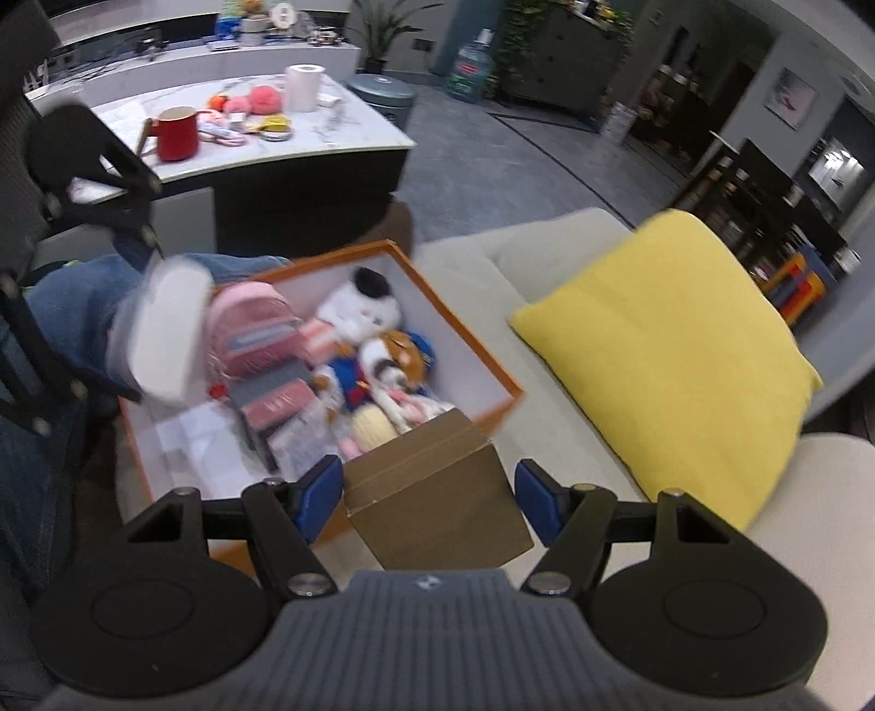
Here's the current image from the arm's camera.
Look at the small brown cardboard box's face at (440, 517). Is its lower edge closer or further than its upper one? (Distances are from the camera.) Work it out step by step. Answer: Normal (right, down, forward): (0.23, 0.12, -0.97)
Result: further
